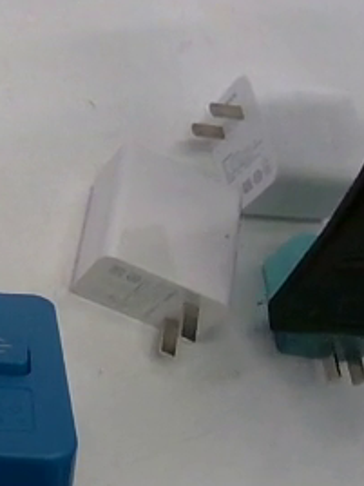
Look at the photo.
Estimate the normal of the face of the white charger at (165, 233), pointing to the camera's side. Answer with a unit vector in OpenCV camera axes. x=0.50, y=-0.54, z=-0.68
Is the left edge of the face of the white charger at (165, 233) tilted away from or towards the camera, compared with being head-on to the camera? Towards
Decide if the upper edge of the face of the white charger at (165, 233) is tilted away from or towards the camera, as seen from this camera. Away
